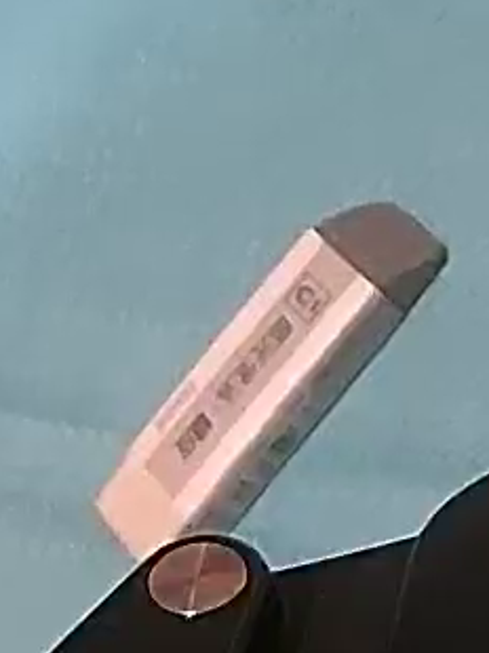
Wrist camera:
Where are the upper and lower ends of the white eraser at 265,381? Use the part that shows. 406,212 and 129,551
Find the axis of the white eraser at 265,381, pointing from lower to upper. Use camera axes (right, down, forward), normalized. [0.65, -0.75, -0.12]
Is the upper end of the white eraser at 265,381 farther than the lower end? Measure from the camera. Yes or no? no
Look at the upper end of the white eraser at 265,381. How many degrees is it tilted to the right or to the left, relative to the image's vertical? 39 degrees right
